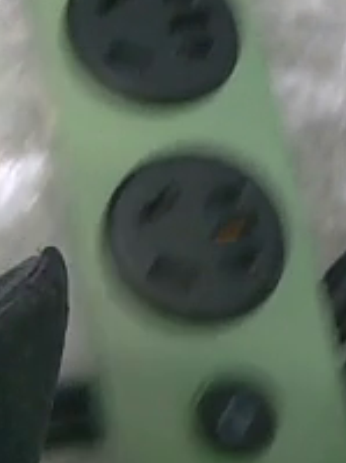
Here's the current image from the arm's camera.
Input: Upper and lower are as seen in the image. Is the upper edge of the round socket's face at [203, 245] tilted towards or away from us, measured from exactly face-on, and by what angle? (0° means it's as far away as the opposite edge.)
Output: 15° away
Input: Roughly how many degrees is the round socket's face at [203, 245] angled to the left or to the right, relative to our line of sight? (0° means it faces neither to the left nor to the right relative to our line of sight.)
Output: 10° right
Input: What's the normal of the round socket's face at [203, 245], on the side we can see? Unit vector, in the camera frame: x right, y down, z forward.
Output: x=0.14, y=-0.27, z=-0.95
